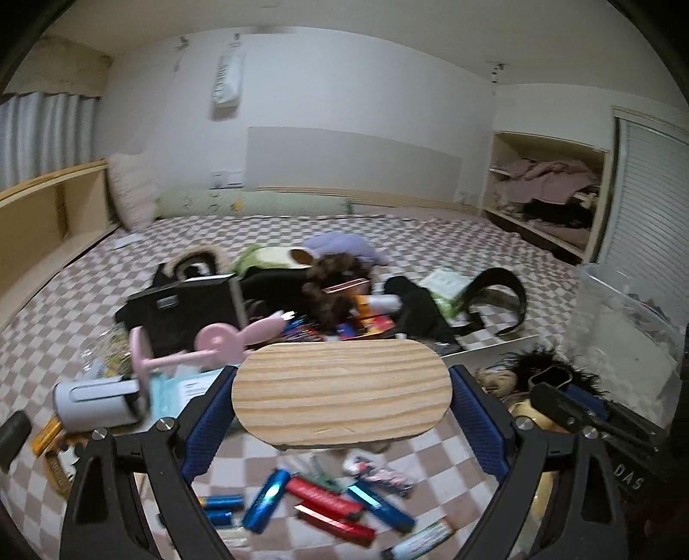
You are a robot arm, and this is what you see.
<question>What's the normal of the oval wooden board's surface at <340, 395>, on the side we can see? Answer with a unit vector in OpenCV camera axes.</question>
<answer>(0.06, -0.66, -0.75)</answer>
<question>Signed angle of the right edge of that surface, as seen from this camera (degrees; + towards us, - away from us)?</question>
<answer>-3</answer>
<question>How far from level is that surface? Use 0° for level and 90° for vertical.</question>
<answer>21°.</answer>
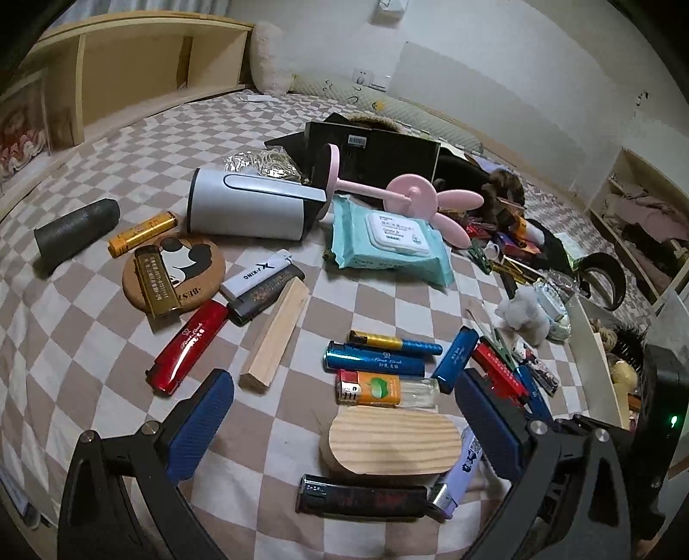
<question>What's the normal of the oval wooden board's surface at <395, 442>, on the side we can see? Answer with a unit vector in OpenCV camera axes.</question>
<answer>(0.29, -0.74, -0.61)</answer>
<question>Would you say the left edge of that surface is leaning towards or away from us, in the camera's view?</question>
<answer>Towards us.</answer>
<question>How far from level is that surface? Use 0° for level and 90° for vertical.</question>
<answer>5°.</answer>
